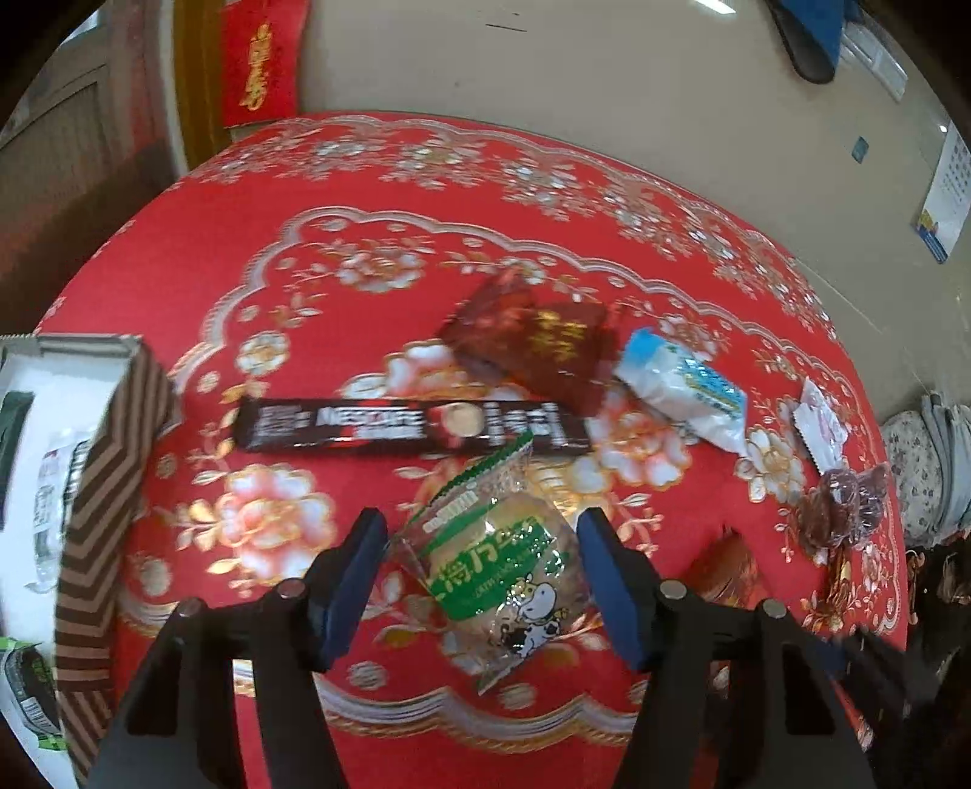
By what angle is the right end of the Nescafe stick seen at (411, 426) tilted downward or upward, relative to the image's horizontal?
0°
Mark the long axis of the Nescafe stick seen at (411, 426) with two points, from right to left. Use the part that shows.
(591, 427) and (232, 424)
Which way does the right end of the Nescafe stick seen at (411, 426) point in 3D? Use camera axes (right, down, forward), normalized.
(0.97, 0.03, 0.24)
